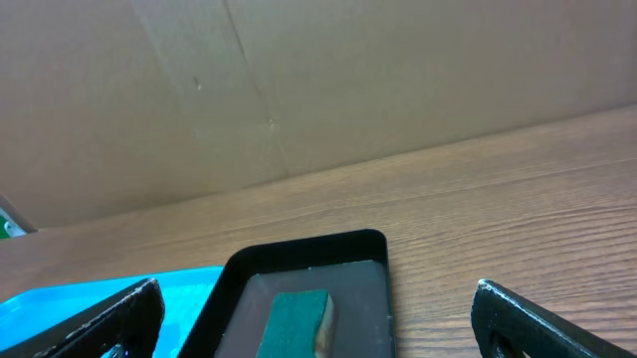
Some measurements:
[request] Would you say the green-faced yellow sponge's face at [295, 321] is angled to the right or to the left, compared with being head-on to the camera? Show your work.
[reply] Normal (right, down, forward): (-0.24, -0.91, -0.35)
Result: to the left
